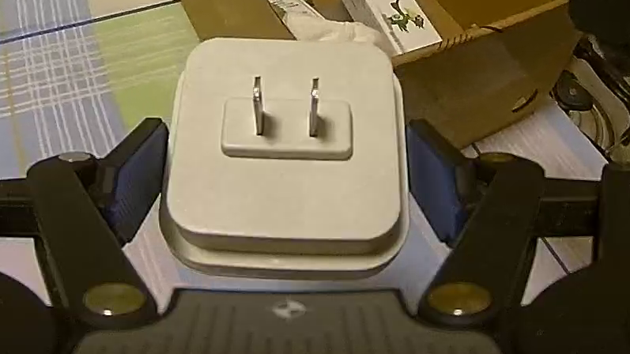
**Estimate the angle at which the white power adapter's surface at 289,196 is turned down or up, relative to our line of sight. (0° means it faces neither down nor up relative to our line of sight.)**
26° up

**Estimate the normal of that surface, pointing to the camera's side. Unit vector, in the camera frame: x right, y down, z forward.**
(0.03, -0.47, -0.88)

